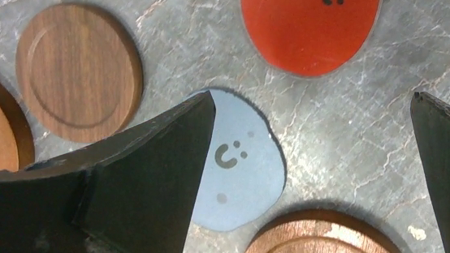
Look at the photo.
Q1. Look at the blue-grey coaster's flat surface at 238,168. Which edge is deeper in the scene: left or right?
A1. left

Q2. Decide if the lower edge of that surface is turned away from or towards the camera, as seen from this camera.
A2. away

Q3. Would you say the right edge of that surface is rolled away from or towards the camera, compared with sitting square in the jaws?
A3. towards

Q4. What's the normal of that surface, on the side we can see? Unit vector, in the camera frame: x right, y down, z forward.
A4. [-0.43, 0.31, -0.85]

